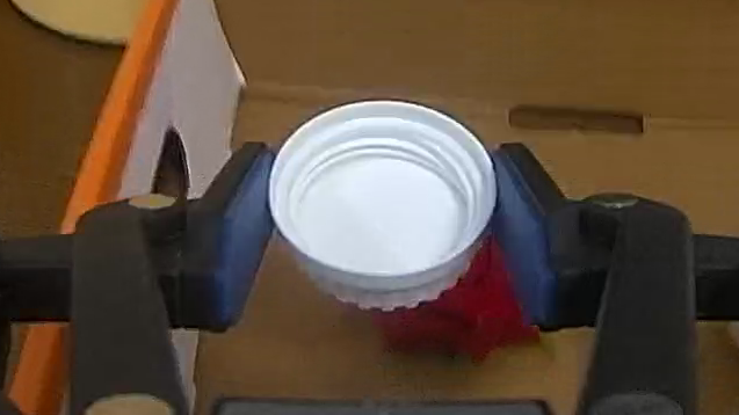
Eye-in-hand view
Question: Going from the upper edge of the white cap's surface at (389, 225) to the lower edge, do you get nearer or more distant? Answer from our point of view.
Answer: nearer

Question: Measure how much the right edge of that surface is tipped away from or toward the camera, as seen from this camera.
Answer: 2° away from the camera

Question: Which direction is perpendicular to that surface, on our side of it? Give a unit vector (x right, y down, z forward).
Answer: x=0.01, y=-0.49, z=-0.87

